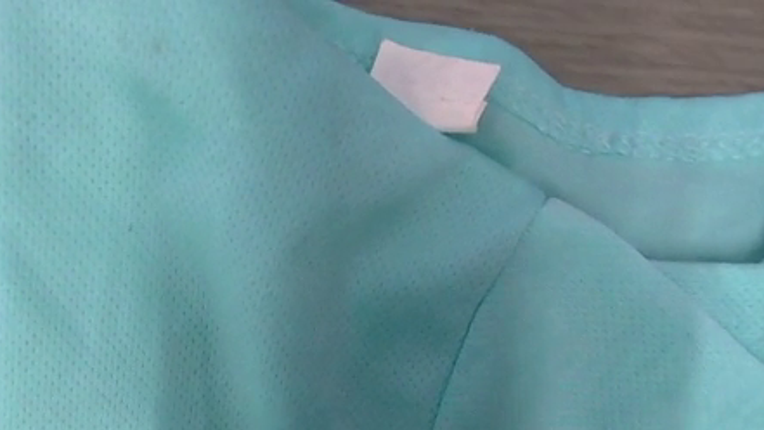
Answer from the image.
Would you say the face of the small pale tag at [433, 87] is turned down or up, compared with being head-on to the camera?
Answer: Up
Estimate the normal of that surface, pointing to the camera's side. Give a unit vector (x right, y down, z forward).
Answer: (0.01, -0.08, -1.00)
